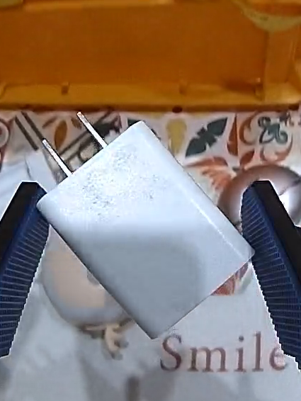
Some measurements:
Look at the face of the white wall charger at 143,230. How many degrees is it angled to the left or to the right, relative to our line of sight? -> Left by 2°
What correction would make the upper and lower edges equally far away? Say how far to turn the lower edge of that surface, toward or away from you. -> 0°
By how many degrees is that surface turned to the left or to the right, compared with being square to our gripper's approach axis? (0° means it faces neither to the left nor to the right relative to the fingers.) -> Left by 3°
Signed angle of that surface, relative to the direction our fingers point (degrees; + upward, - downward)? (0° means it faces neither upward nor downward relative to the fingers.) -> 34
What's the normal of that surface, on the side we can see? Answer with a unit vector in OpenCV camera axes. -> x=-0.02, y=-0.06, z=-1.00
